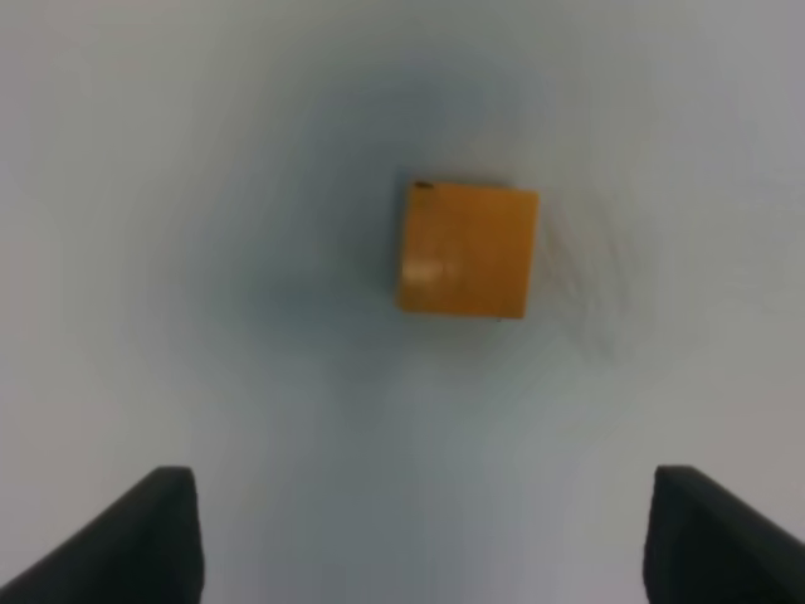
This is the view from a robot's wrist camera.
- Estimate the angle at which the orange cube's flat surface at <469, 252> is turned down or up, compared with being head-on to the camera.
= down by 1°
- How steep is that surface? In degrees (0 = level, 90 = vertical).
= 4°
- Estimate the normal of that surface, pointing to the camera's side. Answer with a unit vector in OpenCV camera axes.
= [0.00, 0.08, -1.00]
